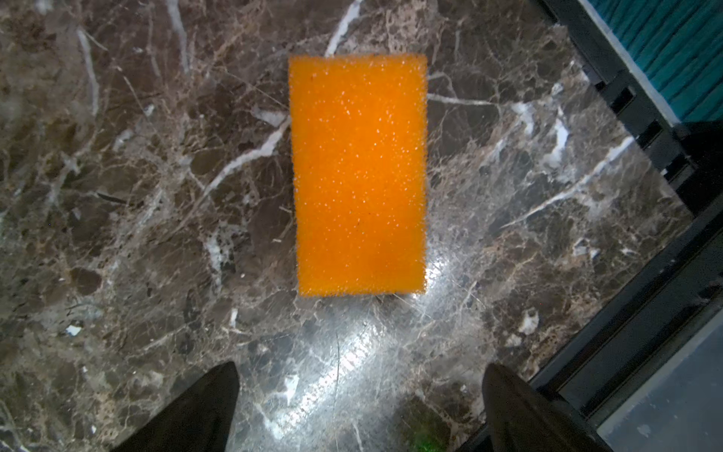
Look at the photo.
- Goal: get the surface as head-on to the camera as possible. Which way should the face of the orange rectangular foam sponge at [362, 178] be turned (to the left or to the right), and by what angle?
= Turn it left by 1°.
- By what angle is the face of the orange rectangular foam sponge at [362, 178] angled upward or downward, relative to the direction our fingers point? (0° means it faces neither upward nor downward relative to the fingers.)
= Up by 20°.
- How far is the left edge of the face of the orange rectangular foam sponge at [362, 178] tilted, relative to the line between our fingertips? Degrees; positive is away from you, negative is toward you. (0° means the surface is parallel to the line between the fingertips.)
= 0
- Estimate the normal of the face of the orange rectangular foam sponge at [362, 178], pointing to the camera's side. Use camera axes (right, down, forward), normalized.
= [0.02, 0.09, -1.00]
